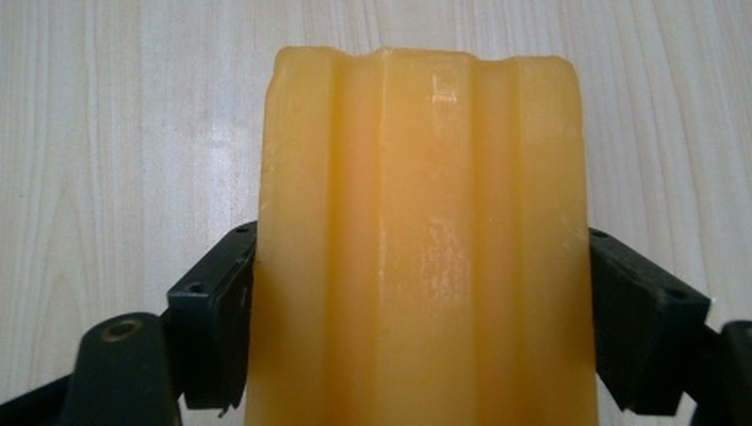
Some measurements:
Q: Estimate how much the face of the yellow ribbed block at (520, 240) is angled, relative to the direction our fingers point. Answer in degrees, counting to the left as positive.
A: 0
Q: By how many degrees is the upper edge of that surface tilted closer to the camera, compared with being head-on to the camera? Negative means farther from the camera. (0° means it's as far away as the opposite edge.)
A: -2
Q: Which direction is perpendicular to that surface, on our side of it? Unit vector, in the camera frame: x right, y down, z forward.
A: (0.00, -0.10, -1.00)
